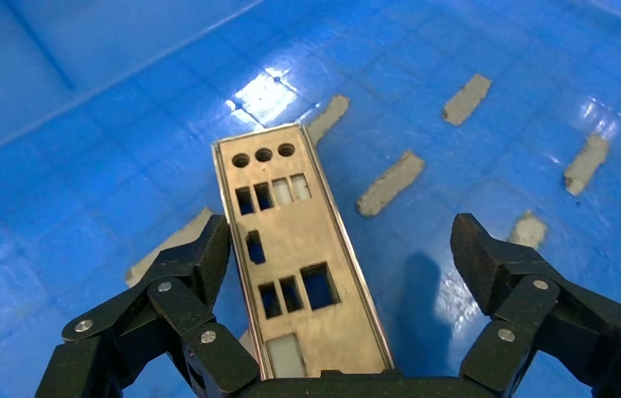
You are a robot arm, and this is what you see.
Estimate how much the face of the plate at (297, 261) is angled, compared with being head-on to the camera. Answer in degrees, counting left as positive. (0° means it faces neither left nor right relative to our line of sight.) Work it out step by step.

Normal (right, down, forward): (0.03, -0.49, -0.87)
Result: 0

